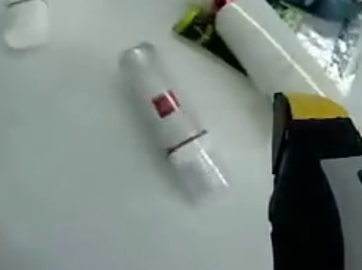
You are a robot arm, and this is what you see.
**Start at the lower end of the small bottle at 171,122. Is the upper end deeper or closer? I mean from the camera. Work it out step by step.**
Ends: upper 130,49; lower 212,194
Axis, lower to upper (right, down, forward): [-0.48, -0.86, 0.17]
Result: Deeper

